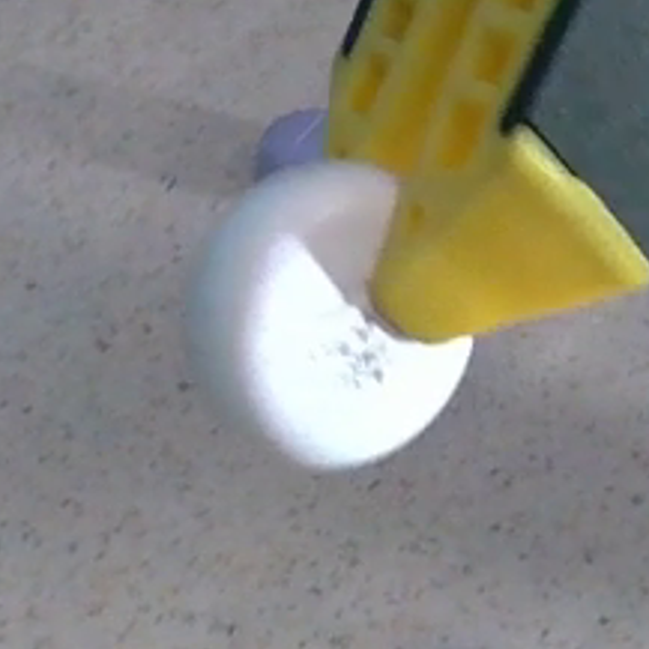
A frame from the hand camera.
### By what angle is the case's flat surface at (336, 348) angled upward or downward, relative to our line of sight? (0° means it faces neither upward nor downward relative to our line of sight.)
Down by 16°.

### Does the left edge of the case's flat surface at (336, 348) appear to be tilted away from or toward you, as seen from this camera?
Toward.

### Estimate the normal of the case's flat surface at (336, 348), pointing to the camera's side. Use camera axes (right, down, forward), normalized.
[0.43, 0.22, -0.88]

